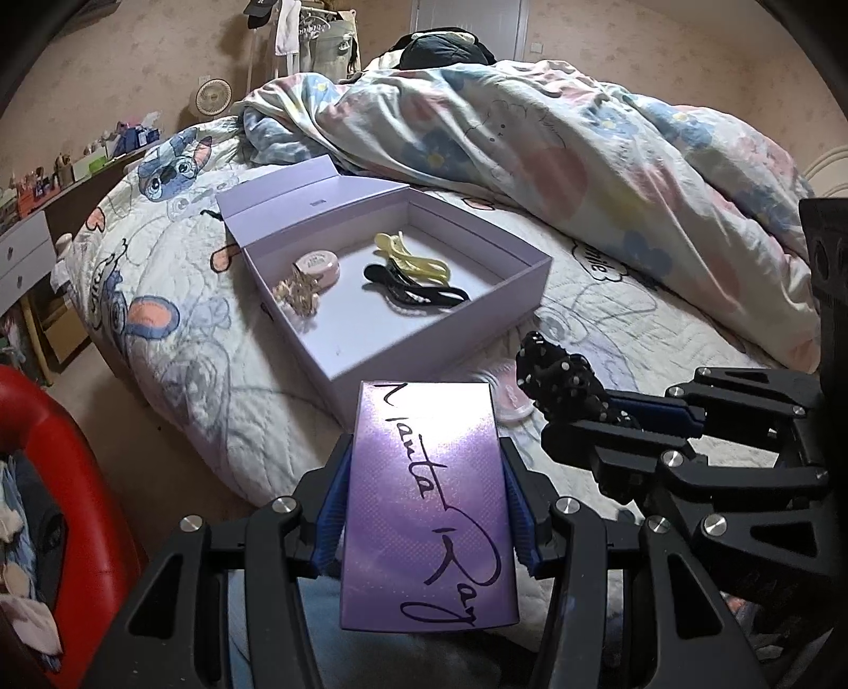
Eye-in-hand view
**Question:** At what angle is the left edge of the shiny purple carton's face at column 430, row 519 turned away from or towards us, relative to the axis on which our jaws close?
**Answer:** 2° towards us

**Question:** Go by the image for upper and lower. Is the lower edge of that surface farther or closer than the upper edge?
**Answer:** closer

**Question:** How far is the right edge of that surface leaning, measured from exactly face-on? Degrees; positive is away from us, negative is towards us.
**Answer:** 4

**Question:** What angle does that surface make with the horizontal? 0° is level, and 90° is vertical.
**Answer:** 4°

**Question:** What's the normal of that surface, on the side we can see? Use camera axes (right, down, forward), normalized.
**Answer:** (0.05, -0.72, -0.69)

